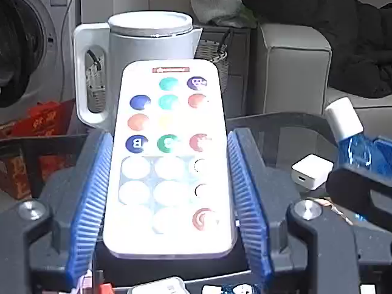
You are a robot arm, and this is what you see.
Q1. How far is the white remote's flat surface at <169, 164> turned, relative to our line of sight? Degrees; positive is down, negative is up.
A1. -33

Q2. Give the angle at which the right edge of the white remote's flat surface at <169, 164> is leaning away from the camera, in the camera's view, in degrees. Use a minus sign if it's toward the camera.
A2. -6

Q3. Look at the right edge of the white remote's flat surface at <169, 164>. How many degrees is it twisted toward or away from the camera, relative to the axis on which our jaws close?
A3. 6° toward the camera

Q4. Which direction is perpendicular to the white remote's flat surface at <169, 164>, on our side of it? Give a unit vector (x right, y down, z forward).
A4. x=-0.04, y=-0.57, z=-0.82

